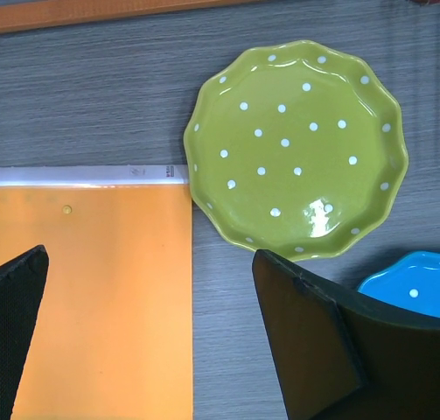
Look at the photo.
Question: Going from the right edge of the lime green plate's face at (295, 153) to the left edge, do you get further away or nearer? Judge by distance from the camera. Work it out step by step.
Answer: Normal (right, down, forward): (0.13, -0.02, -0.99)
Result: Nearer

